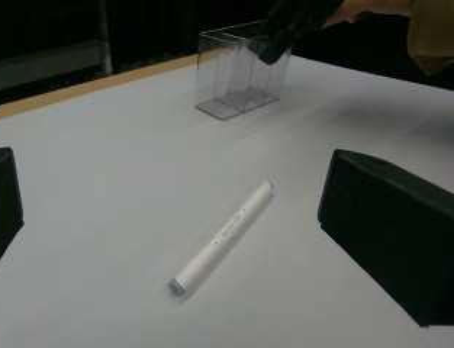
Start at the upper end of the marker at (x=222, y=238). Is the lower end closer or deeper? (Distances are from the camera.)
closer
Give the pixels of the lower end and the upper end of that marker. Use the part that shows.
(x=173, y=292) and (x=271, y=183)
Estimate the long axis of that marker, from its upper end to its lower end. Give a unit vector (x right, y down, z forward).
(-0.50, 0.47, -0.73)
